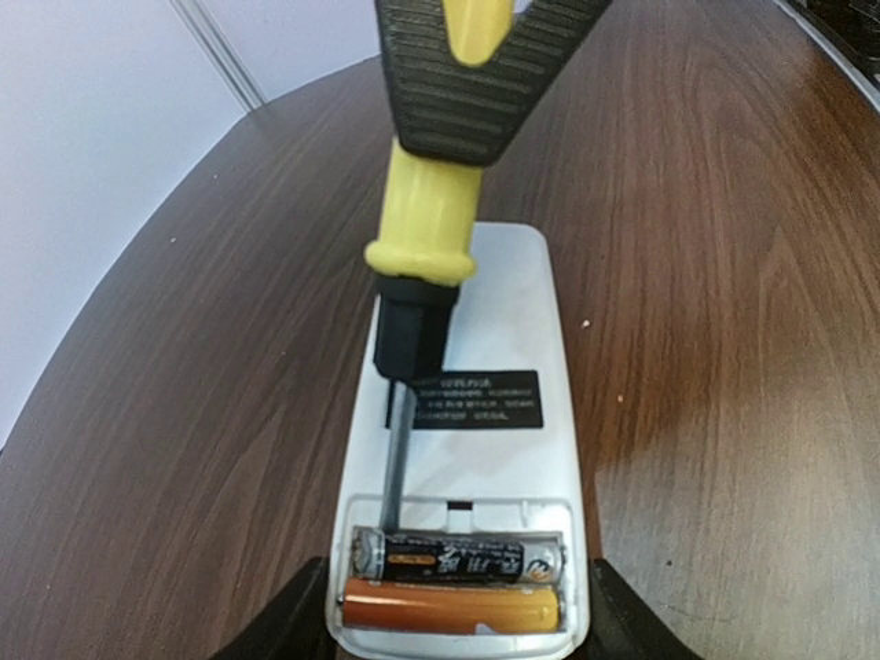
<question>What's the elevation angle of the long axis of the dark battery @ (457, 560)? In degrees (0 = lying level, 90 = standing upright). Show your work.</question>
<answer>Ends: right (563, 559); left (352, 555)
Axis, left to right (right, down, forward): x=1.00, y=0.03, z=-0.02
Up: x=-0.39, y=-0.60, z=-0.70
Result: 24°</answer>
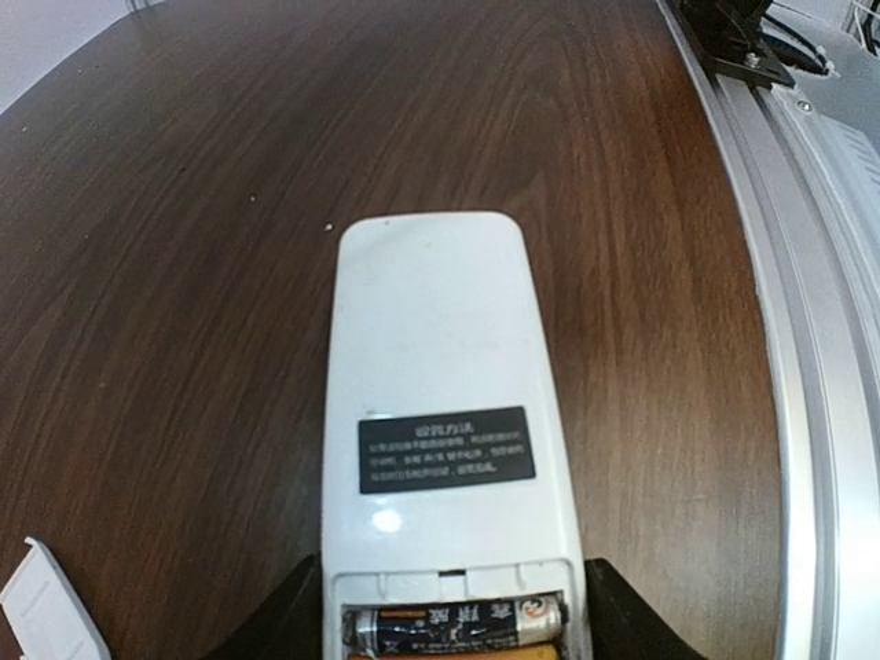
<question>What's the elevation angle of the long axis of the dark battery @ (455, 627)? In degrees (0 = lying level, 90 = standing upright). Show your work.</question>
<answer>Ends: right (566, 617); left (344, 626)
Axis, left to right (right, down, forward): x=1.00, y=-0.07, z=-0.05
Up: x=-0.06, y=-0.54, z=-0.84
Result: 1°</answer>
